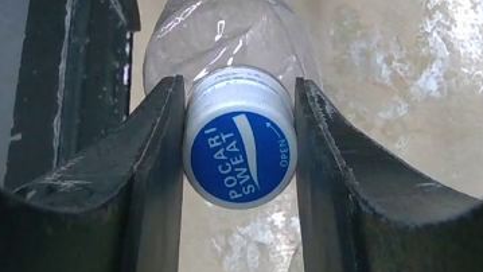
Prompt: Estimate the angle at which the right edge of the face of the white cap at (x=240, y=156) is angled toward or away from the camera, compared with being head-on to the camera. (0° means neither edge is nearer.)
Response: away from the camera by 3 degrees

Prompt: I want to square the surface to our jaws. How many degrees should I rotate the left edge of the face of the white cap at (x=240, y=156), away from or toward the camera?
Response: turn it away from the camera by 4 degrees

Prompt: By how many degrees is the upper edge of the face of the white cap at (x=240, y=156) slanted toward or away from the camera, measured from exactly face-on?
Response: toward the camera by 23 degrees

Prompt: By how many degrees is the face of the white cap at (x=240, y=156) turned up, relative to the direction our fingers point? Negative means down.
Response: 41

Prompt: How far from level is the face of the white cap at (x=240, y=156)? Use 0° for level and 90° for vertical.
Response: 37 degrees

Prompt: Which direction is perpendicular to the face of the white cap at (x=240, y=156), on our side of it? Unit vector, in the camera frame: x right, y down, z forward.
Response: (0.06, 0.36, -0.93)

